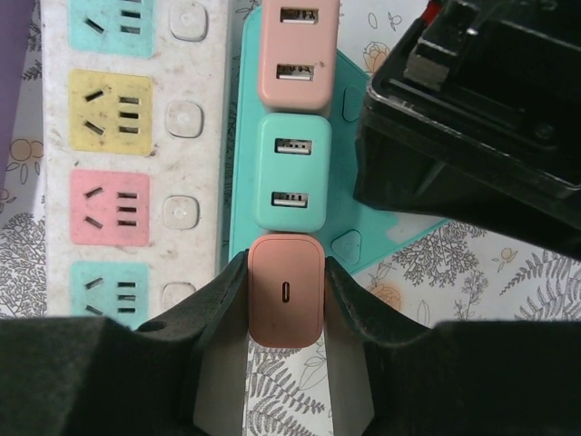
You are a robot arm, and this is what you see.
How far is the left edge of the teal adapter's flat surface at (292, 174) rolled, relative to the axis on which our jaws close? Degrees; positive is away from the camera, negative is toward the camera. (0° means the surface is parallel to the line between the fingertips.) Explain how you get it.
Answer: Normal (right, down, forward): [-0.01, 0.08, -1.00]
Line between the fingertips: [1.00, 0.00, -0.01]
Result: 0
